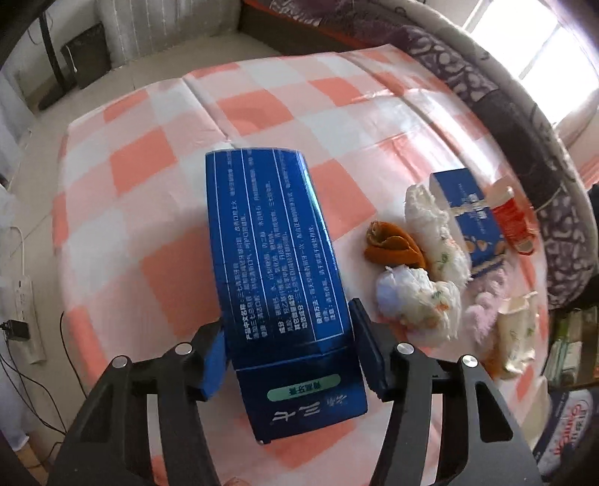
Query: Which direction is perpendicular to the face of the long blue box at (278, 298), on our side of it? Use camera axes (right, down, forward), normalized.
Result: x=0.18, y=-0.29, z=-0.94
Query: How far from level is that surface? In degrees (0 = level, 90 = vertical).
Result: 3 deg
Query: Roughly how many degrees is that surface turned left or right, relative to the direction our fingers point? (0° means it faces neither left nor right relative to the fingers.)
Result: right by 10 deg
